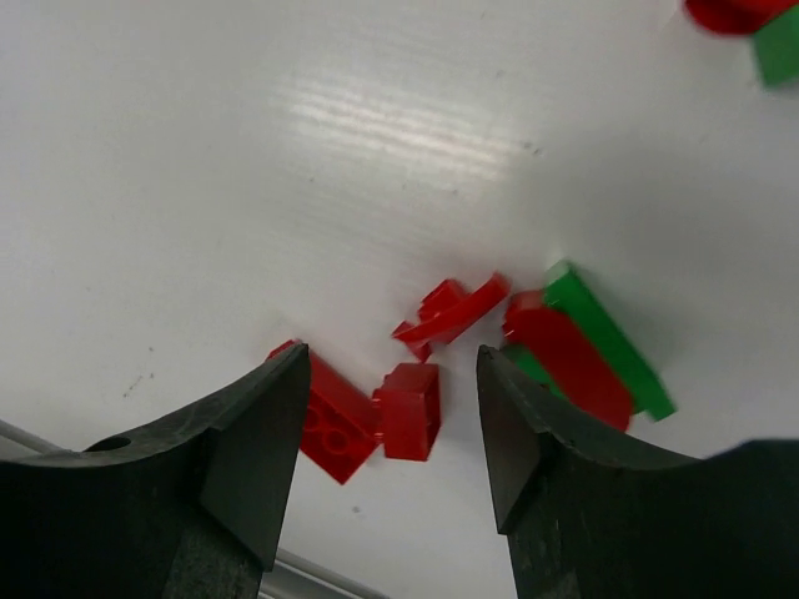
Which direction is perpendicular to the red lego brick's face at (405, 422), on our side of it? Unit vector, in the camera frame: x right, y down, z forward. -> x=-0.26, y=0.21, z=-0.94
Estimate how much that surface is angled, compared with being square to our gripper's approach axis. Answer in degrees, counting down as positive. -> -38
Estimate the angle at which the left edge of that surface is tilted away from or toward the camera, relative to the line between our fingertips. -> Away by 13°
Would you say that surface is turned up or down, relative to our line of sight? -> Down
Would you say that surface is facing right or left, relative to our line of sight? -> Left
